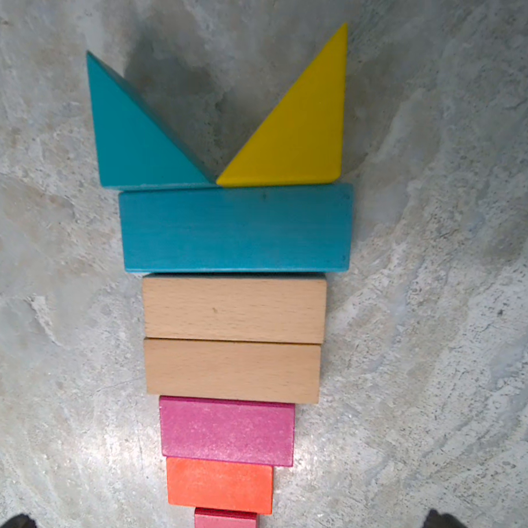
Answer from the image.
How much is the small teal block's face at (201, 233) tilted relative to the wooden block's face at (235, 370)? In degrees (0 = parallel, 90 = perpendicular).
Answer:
5 degrees
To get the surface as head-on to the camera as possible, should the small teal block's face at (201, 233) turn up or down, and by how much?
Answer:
turn it up by 7 degrees
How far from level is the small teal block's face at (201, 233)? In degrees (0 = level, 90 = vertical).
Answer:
7 degrees
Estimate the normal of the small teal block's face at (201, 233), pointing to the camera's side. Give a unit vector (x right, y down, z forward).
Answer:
[-0.06, 0.18, -0.98]
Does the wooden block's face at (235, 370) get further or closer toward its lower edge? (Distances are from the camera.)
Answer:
further
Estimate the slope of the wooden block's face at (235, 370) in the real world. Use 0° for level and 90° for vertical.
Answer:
2 degrees
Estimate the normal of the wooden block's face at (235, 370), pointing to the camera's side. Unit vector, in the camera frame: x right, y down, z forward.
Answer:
[-0.06, 0.09, -0.99]
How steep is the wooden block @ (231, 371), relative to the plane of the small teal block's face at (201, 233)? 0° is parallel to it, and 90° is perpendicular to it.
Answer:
0 degrees
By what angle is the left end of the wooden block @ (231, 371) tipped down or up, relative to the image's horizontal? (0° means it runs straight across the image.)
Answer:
up by 1 degree
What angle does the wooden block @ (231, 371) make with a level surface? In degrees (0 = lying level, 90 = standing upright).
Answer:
2 degrees
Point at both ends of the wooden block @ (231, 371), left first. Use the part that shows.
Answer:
(143, 369) and (320, 373)
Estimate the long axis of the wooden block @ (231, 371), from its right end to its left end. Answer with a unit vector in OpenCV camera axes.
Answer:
[-1.00, 0.01, 0.06]
